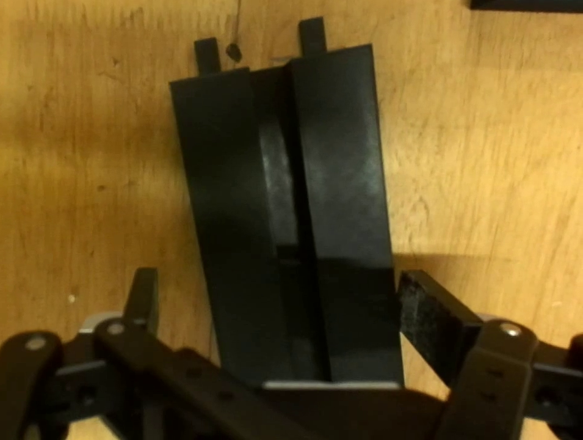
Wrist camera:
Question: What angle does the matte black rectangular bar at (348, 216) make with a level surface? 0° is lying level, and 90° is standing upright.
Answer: 1 deg

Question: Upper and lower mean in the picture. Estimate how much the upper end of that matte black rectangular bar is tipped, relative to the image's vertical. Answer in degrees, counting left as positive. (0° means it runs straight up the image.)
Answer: 6

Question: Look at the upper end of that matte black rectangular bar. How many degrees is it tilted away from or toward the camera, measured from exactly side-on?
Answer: 14 deg toward the camera

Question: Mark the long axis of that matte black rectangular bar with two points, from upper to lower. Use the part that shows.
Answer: (331, 51) and (365, 383)

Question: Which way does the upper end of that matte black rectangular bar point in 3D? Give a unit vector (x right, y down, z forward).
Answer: (-0.12, -0.97, -0.21)

